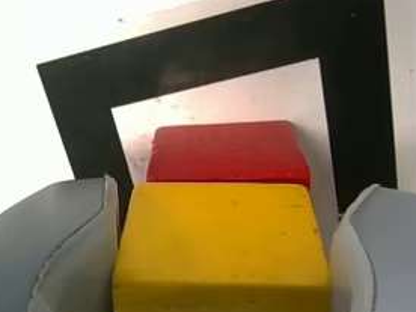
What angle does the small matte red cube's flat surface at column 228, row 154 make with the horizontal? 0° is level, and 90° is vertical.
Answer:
88 deg.
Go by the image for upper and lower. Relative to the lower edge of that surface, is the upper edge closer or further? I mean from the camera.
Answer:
Further.
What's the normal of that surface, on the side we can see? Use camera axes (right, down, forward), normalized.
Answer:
[-0.03, -0.94, -0.35]
